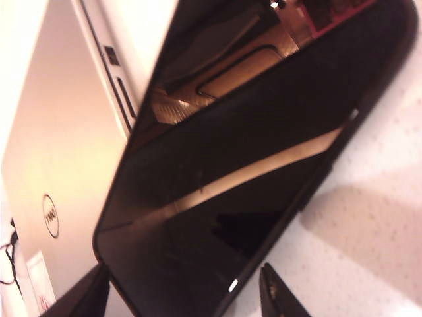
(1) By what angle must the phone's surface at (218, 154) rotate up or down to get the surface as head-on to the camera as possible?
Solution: Turn it 4° up
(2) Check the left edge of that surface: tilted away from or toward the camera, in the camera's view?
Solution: Away from the camera
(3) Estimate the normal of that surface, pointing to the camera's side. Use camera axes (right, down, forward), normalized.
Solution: x=-0.60, y=0.06, z=-0.79
